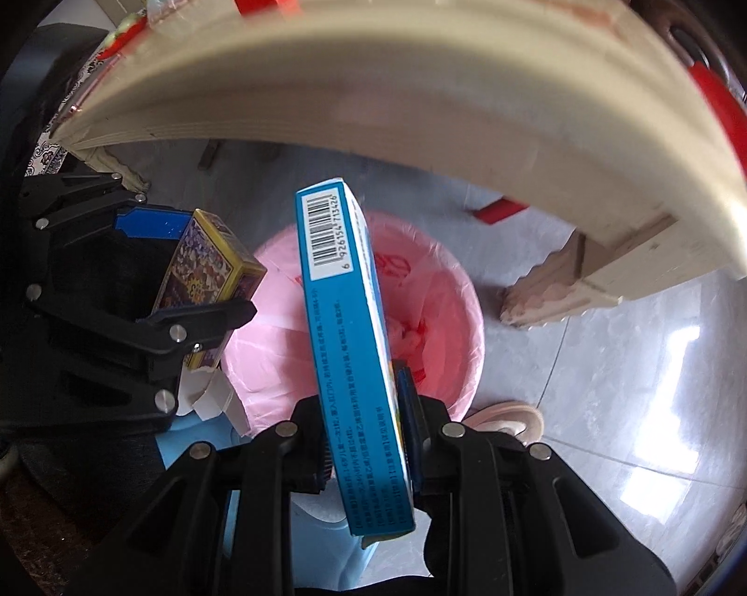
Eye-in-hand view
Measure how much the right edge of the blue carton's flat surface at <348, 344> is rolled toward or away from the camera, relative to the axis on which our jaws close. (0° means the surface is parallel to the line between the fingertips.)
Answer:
4 deg toward
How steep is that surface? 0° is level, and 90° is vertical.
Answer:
7 deg
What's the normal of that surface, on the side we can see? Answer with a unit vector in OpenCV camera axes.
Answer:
x=-0.06, y=-0.29, z=-0.96
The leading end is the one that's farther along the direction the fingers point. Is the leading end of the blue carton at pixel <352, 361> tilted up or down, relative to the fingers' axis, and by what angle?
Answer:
59 deg up
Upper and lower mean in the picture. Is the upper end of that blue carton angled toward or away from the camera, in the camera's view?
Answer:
Away
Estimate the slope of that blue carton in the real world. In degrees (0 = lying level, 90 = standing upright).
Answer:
4 deg
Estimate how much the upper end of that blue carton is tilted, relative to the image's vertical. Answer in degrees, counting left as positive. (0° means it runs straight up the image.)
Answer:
10
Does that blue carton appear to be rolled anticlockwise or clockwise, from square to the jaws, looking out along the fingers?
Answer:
Anticlockwise
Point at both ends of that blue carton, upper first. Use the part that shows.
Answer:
<324, 179> and <388, 539>
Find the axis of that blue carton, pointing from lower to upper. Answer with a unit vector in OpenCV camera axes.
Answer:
x=-0.19, y=-0.94, z=0.30
